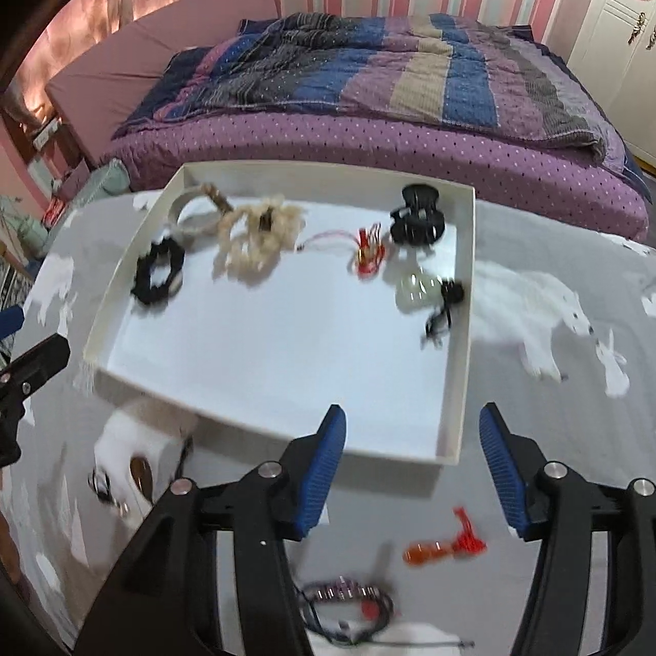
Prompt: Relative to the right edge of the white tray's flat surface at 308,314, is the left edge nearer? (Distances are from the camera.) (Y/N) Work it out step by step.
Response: Normal (right, down, forward): [-0.13, -0.37, -0.92]
Result: N

